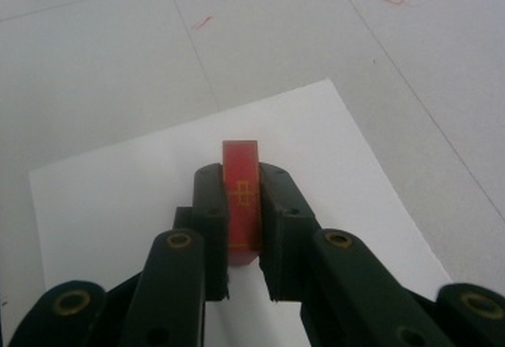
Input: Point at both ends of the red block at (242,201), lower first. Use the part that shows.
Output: (247,265) and (238,140)
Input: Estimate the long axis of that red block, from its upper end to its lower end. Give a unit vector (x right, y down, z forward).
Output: x=0.08, y=0.92, z=-0.38
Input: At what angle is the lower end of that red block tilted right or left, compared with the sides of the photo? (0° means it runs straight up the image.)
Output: Right by 4°.
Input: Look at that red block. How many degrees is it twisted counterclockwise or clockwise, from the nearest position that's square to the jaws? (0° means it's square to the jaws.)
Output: Counterclockwise by 3°.
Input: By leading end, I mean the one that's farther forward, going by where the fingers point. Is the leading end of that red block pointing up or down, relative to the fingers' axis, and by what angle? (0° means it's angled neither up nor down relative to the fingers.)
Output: Up by 49°.
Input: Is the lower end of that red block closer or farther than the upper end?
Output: Closer.
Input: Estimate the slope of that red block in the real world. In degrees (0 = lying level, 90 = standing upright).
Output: 1°.
